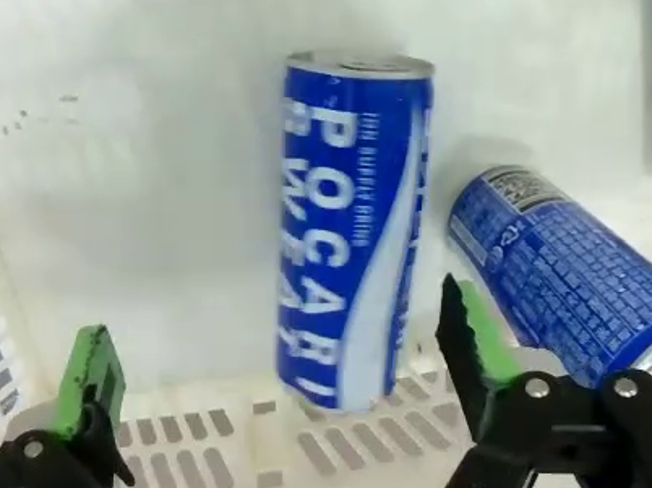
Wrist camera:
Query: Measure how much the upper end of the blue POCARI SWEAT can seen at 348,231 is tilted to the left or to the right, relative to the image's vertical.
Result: 5° right.
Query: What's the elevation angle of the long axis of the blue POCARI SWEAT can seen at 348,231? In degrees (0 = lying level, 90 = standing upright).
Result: 1°.
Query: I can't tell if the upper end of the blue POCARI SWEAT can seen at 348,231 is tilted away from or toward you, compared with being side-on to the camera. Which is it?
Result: Toward.
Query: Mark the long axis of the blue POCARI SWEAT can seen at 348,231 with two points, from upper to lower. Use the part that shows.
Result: 360,53 and 329,409
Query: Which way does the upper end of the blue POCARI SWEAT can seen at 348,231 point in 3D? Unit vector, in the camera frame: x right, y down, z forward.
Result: x=0.07, y=-0.91, z=-0.41
